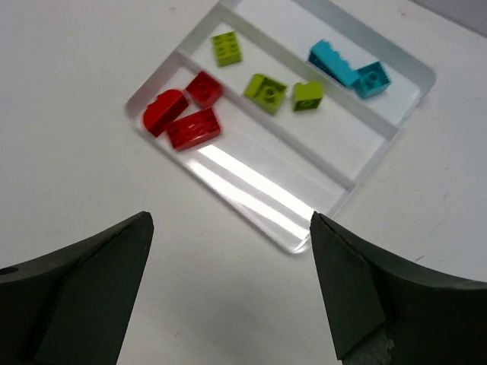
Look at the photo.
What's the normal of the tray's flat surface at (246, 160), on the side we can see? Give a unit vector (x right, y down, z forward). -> (-0.05, -0.16, -0.99)
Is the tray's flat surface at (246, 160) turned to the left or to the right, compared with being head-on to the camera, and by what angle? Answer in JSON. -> {"direction": "left", "degrees": 2}
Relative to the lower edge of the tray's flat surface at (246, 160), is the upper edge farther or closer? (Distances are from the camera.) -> Farther
